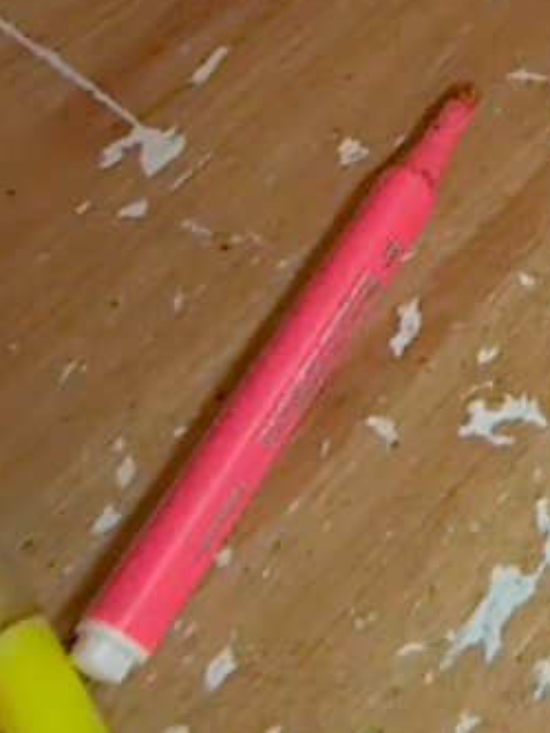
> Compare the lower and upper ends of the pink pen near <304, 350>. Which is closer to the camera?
Lower.
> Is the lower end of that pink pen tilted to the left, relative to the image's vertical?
Yep.
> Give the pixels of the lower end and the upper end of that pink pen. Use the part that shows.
<89, 678> and <476, 89>
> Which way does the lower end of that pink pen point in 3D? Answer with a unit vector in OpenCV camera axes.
[-0.53, 0.82, -0.23]
